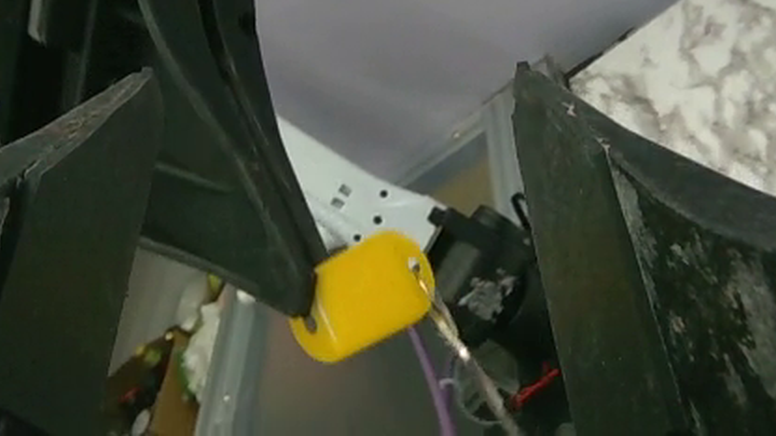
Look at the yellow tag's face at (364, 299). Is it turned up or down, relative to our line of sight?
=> Down
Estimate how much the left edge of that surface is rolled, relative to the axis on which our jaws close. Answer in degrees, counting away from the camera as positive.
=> 34
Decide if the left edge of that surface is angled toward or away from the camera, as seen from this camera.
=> Away from the camera
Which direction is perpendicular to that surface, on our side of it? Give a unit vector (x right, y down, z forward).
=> x=-0.54, y=0.22, z=-0.81
